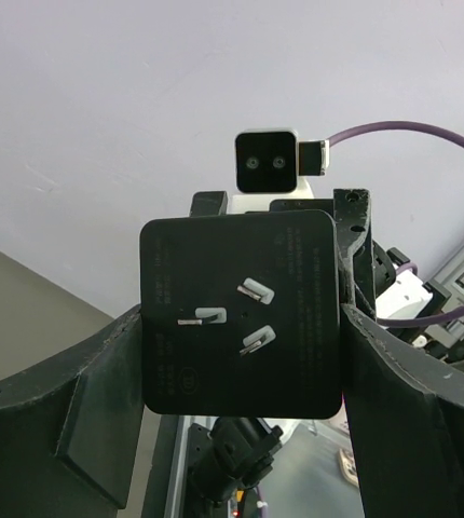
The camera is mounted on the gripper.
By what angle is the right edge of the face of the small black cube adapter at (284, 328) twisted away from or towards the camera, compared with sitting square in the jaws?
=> 8 degrees towards
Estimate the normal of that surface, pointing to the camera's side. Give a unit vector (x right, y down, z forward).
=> x=-0.17, y=-0.02, z=-0.98
